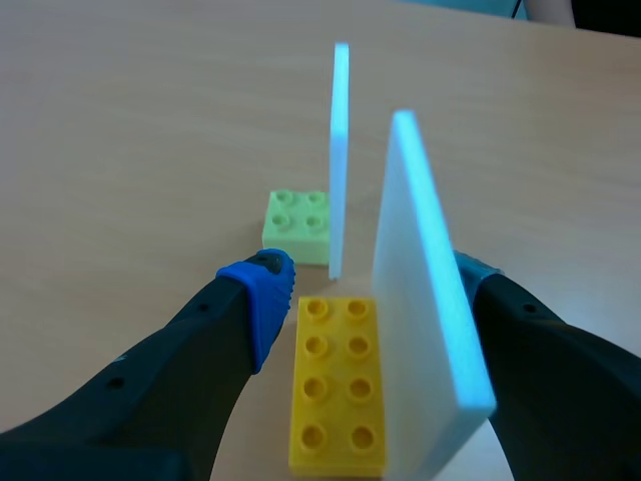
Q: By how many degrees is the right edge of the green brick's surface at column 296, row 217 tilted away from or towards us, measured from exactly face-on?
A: Towards us by 4°.
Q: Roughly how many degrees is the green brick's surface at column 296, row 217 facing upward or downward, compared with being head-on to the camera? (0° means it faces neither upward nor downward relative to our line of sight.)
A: Upward by 39°.
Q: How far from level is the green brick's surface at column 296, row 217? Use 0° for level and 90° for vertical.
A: 6°.
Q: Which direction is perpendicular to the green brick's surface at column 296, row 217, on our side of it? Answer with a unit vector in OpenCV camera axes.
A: (-0.01, -0.58, -0.82)
